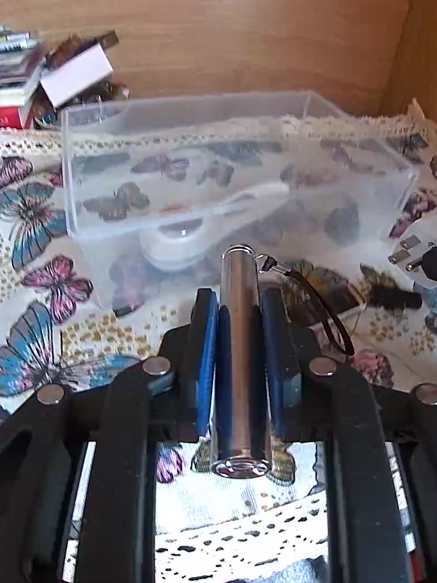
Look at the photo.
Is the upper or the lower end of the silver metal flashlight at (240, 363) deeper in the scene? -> upper
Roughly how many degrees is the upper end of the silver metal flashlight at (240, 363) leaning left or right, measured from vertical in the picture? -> left by 1 deg
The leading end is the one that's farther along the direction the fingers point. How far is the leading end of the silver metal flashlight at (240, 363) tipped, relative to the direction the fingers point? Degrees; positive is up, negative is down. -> 18
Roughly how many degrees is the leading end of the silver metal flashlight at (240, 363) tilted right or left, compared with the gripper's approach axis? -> 0 deg
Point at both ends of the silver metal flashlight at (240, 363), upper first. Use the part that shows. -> (238, 245) and (242, 478)
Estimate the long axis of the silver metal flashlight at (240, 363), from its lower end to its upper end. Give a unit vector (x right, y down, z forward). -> x=0.03, y=-0.73, z=0.69
